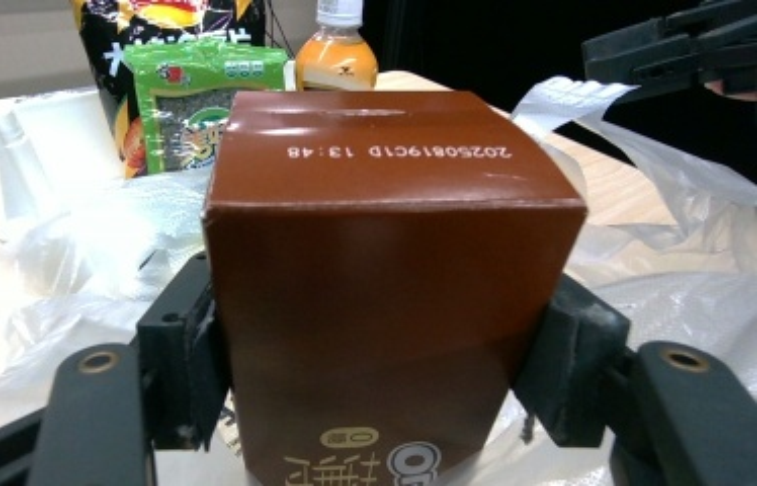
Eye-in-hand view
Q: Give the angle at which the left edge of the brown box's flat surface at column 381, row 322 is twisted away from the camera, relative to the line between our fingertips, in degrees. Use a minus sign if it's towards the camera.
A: -3
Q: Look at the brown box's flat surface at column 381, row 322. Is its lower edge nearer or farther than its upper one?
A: farther
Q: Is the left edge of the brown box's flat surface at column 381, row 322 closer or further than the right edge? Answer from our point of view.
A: closer
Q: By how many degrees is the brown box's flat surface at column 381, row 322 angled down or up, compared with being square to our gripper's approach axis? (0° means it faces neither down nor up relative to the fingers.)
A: 17 degrees down
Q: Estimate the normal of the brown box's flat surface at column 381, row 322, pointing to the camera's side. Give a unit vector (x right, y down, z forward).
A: [0.15, 0.56, -0.82]
